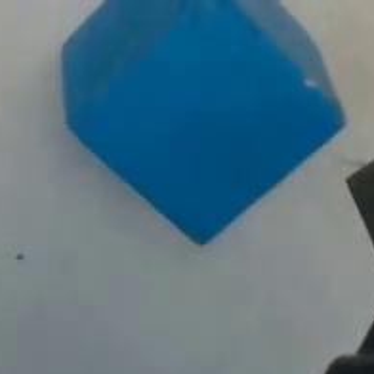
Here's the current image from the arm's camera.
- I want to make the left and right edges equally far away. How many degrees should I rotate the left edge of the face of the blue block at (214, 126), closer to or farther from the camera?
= Turn it 6 degrees farther from the camera.
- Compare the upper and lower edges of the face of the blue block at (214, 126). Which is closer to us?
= Upper.
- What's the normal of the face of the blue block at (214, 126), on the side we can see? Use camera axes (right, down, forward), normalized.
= x=0.07, y=0.49, z=-0.87
